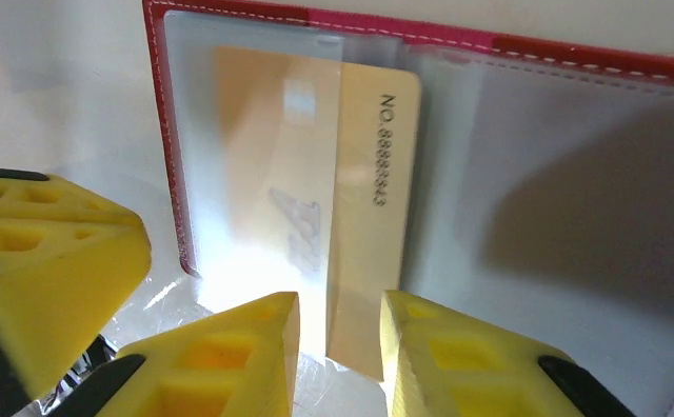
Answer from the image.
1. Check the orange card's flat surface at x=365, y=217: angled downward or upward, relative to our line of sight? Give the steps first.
Normal (right, down, forward): x=-0.53, y=0.43, z=-0.73
Result: Downward.
